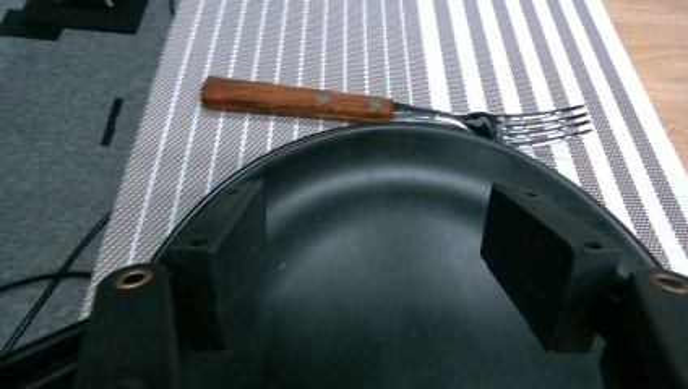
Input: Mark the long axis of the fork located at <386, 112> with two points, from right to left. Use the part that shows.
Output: <588, 136> and <202, 90>
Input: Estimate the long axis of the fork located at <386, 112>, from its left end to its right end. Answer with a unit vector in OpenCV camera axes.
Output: (0.99, 0.08, 0.14)
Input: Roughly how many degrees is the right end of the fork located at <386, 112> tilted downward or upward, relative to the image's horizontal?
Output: downward by 7°
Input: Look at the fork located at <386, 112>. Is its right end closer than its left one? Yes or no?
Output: no
